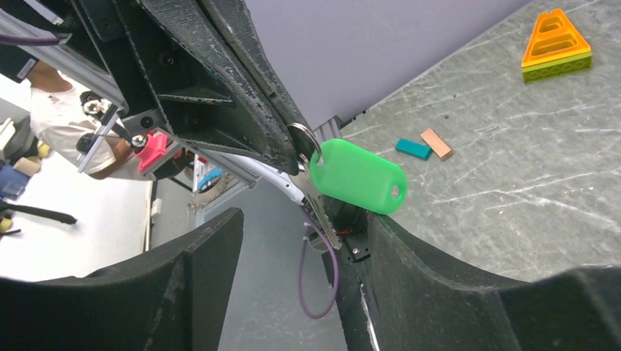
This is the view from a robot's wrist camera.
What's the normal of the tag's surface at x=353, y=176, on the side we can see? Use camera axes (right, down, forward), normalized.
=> x=0.05, y=0.16, z=-0.99
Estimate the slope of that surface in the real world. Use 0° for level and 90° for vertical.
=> 55 degrees
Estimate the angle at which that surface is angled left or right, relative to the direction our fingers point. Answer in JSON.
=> {"direction": "right", "degrees": 5}
